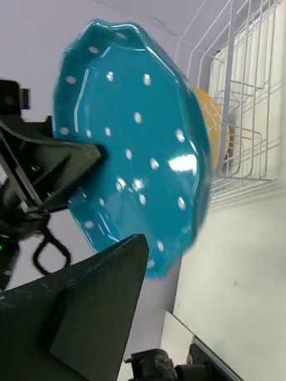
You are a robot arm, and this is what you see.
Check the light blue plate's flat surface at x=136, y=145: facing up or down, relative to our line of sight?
Down.
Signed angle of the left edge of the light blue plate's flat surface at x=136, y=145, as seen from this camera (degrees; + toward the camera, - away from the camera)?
-58
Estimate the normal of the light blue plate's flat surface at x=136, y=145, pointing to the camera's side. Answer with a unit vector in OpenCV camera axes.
x=-0.83, y=0.19, z=-0.53
